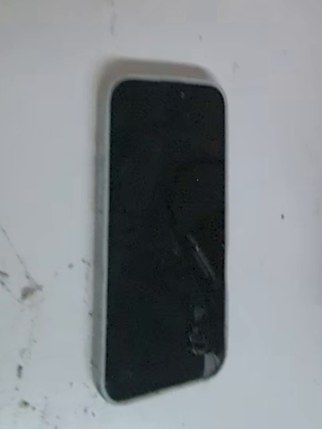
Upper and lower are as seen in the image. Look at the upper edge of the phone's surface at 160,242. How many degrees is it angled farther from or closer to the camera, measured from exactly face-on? 9° closer
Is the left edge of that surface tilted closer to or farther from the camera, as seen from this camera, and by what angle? 30° closer
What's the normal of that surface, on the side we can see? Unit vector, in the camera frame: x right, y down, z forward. [0.49, 0.10, -0.87]
